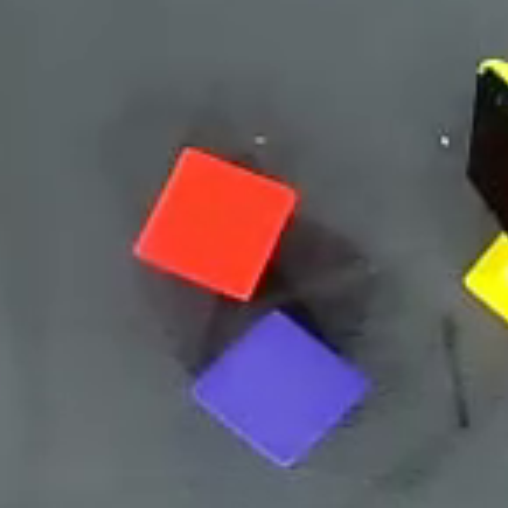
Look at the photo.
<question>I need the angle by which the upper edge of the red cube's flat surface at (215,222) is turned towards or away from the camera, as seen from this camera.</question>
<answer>away by 7°</answer>
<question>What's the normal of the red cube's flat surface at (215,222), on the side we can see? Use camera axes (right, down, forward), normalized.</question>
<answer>(0.04, -0.08, -1.00)</answer>
